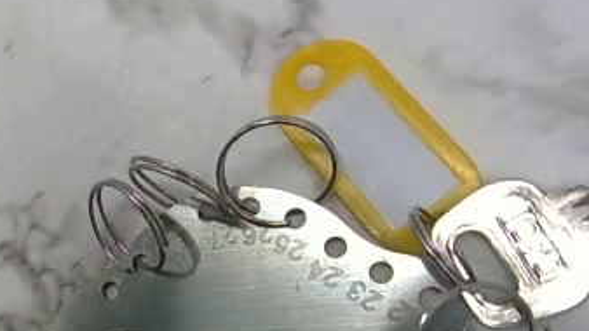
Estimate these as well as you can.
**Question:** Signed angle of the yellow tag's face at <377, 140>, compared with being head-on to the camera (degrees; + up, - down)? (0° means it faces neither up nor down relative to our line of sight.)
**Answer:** 14

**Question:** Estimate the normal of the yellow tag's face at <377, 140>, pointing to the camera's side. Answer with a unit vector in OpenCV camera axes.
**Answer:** x=-0.14, y=-0.21, z=-0.97

